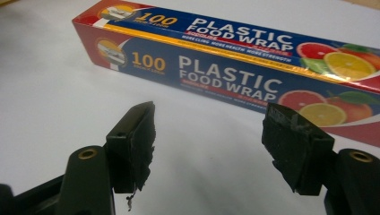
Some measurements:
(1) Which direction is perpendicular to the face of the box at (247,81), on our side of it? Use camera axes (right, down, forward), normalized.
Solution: [-0.37, 0.73, -0.58]
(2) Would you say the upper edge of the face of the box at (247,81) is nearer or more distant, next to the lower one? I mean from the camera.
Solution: nearer
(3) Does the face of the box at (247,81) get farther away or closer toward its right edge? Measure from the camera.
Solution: closer
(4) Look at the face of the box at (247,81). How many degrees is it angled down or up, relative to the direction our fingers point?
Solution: 34 degrees down
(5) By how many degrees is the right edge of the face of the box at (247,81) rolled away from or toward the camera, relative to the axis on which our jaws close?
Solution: 22 degrees toward
